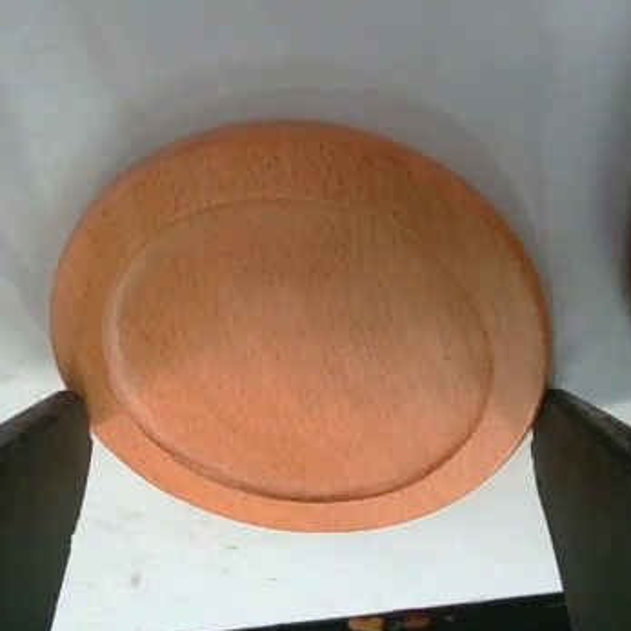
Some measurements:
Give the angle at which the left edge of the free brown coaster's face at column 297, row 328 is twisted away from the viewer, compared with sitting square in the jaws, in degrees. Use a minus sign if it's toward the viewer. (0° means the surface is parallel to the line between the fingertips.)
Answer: 4
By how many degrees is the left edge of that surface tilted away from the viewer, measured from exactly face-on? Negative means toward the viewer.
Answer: 7
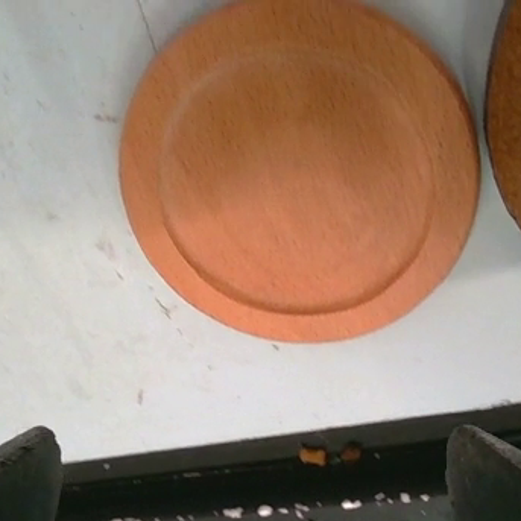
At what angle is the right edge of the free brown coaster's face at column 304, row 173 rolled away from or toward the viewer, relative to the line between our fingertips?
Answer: 10 degrees toward
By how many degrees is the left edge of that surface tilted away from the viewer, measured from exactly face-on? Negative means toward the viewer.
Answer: 7
